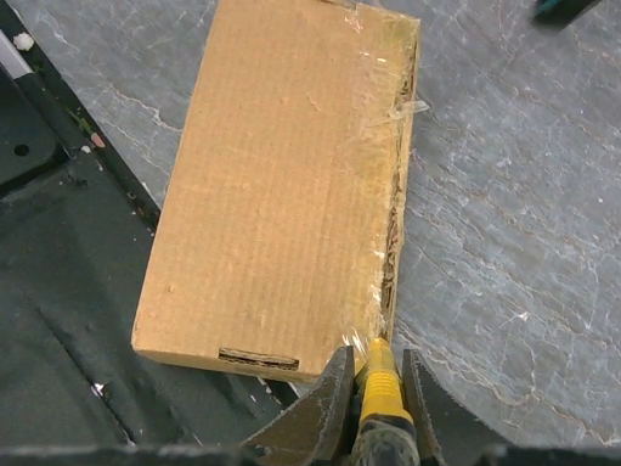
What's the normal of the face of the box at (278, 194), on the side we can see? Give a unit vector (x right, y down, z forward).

(0.11, -0.36, -0.93)

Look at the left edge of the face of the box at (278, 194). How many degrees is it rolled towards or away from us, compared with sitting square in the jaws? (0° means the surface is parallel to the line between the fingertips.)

15 degrees towards

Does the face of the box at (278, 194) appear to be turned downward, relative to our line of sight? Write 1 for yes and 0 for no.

0

